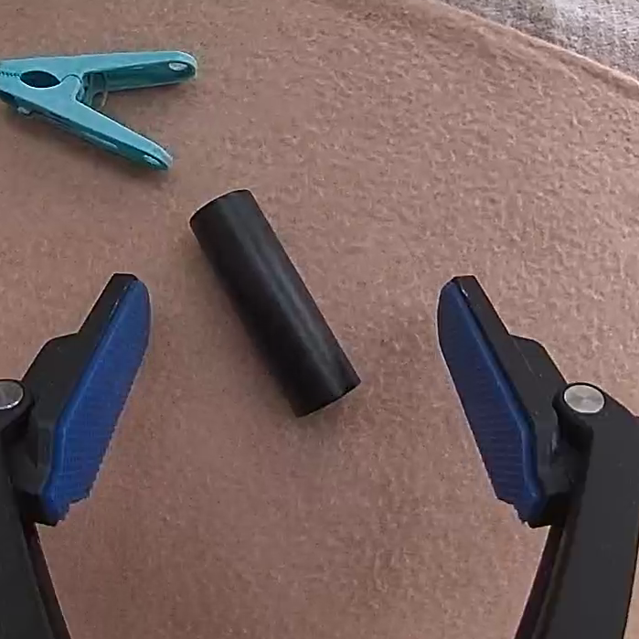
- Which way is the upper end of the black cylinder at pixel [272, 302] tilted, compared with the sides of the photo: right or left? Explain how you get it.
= Ends: upper [214, 198]; lower [333, 403]
Result: Left.
